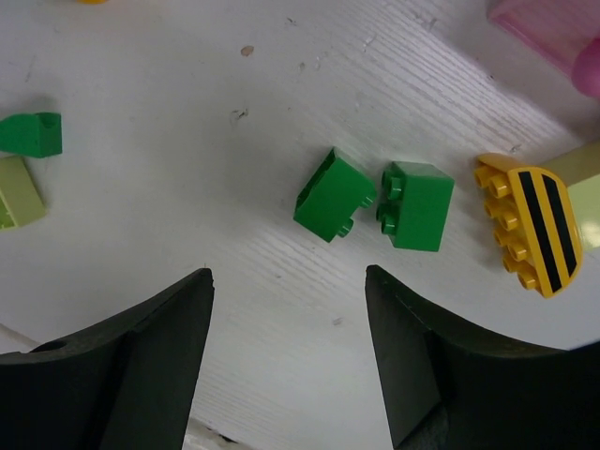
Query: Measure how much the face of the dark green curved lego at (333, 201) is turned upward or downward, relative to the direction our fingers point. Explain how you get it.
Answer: Normal (right, down, forward): [-0.05, 0.33, -0.94]
Fingers: [0.00, -0.76, 0.65]
Result: Upward by 30°.
